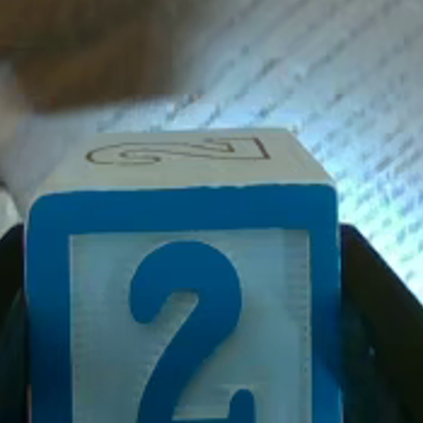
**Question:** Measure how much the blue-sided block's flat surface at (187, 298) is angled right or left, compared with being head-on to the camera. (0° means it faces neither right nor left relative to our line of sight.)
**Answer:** Right by 3 degrees

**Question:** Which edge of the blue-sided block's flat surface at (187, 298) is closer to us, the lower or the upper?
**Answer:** Upper

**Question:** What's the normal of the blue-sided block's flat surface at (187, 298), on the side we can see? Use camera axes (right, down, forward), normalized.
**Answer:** (0.08, 0.28, -0.96)

